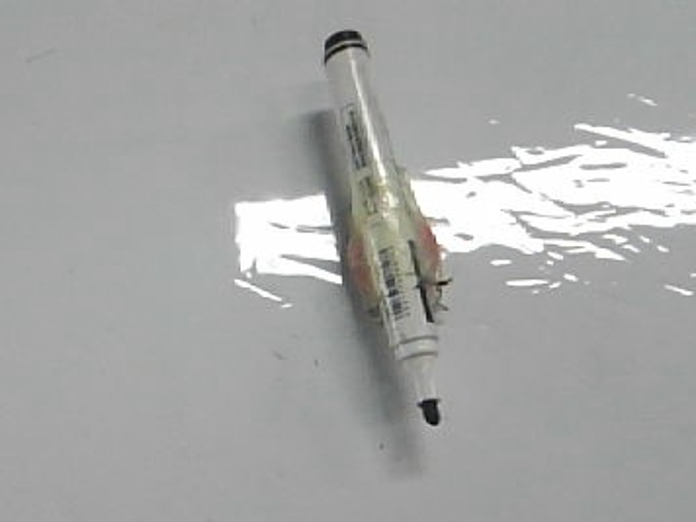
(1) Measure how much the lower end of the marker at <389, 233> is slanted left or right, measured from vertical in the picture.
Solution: right by 14°
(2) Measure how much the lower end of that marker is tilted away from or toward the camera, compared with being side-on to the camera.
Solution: toward by 25°
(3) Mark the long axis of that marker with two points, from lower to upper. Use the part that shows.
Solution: <436, 423> and <339, 31>
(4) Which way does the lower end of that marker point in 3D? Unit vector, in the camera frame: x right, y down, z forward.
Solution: x=0.22, y=0.89, z=-0.39
